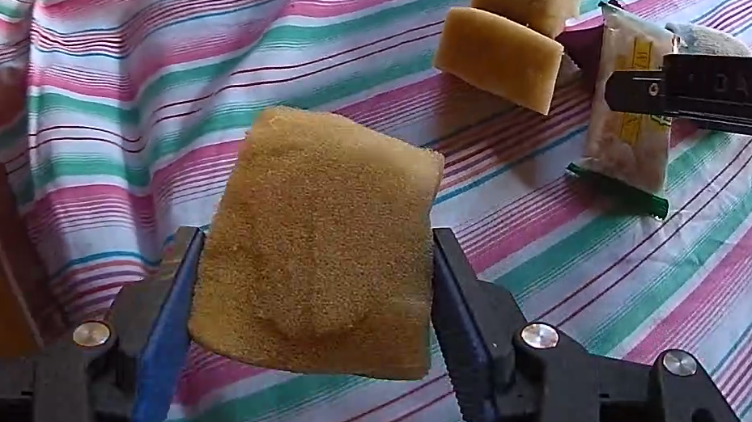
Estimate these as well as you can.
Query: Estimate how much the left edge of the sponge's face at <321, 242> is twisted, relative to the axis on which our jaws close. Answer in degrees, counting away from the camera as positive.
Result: 6
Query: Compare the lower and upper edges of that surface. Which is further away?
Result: upper
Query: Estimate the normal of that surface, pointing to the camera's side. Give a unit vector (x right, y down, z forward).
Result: [0.01, -0.40, -0.91]
